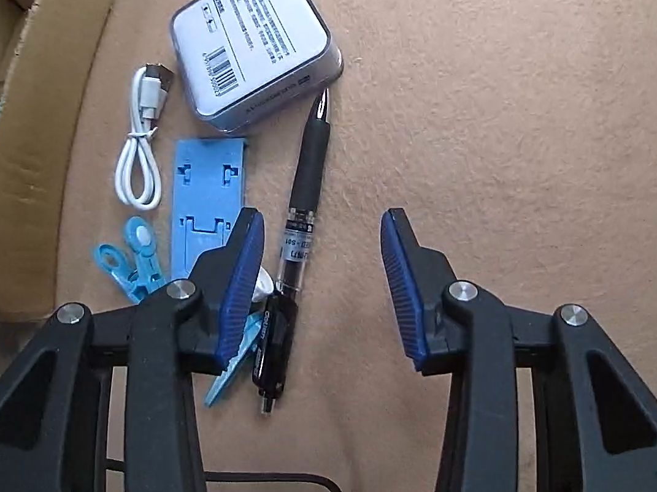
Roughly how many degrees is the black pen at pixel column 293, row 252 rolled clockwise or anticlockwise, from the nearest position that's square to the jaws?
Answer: 12 degrees clockwise
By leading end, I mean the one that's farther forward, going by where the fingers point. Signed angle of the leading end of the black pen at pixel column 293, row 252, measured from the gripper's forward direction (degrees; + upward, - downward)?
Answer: 57
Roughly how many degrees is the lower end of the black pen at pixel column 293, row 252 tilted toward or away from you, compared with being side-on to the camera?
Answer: 3 degrees away from me
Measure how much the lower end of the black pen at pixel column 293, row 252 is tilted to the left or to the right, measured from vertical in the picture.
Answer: 11 degrees to the left
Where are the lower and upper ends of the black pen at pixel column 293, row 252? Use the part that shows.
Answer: column 262, row 413 and column 325, row 88
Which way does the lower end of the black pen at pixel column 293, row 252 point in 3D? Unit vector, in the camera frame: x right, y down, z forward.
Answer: [-0.18, 0.98, 0.01]
